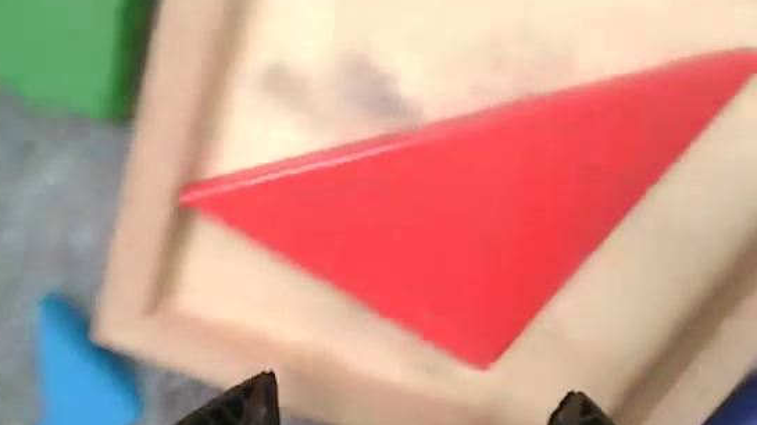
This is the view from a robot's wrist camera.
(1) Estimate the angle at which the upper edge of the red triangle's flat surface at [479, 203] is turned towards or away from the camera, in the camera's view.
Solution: towards by 21°
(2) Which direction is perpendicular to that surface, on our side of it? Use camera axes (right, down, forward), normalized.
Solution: (-0.04, 0.37, -0.93)
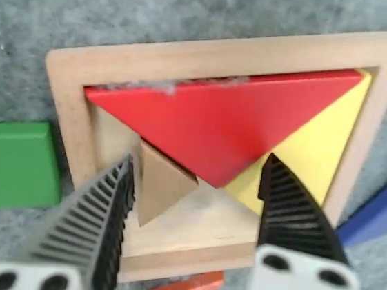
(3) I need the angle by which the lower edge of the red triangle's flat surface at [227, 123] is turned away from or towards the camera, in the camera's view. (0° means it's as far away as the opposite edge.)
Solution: away by 31°
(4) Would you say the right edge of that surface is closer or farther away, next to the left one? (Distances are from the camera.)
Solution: farther away
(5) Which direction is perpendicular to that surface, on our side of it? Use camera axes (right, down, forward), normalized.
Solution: (0.17, 0.55, -0.82)
